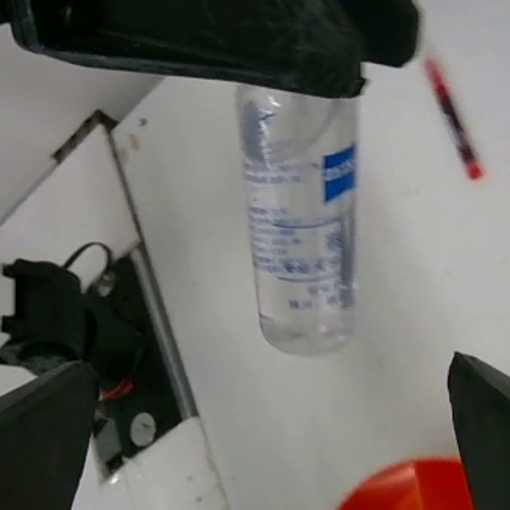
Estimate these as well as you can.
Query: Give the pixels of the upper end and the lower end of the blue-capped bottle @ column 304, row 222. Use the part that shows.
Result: column 298, row 83 and column 310, row 355
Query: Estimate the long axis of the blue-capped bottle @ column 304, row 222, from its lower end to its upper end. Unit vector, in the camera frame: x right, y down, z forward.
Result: (-0.08, -0.85, -0.51)
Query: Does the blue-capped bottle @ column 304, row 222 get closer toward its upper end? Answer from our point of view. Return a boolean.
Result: True
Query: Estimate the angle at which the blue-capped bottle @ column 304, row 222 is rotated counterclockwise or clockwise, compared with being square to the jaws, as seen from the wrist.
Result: Counterclockwise by 2°.
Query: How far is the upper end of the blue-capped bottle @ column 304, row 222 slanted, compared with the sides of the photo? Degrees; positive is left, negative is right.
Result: 3
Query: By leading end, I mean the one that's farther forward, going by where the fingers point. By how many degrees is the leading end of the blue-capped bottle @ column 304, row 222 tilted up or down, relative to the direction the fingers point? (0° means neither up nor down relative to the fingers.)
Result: Up by 75°.
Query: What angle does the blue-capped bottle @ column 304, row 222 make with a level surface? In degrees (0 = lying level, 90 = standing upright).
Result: 43°.
